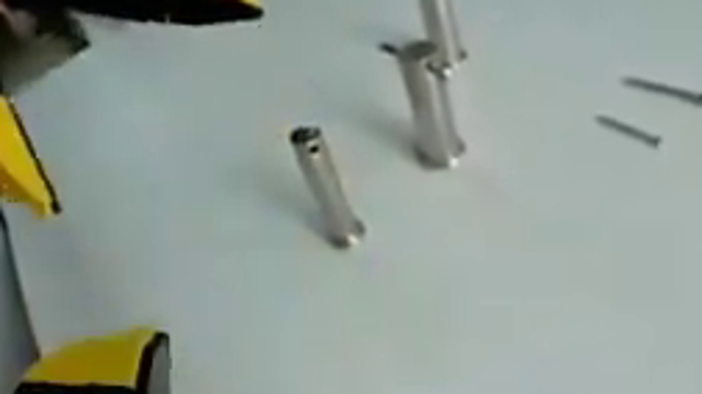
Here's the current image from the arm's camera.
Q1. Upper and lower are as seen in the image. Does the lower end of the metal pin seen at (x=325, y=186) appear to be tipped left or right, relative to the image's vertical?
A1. right

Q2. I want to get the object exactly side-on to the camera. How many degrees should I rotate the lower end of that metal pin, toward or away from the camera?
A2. turn it toward the camera by 39°

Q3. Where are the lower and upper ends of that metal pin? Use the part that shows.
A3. (x=351, y=246) and (x=301, y=126)

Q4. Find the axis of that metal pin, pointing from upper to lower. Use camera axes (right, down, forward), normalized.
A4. [0.28, 0.72, 0.64]

